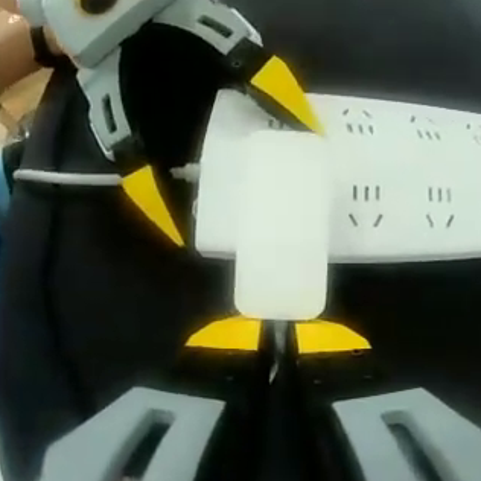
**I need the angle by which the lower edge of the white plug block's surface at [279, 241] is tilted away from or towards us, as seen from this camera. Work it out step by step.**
Normal (right, down, forward): (-0.15, 0.00, -0.99)
Result: 0 degrees.

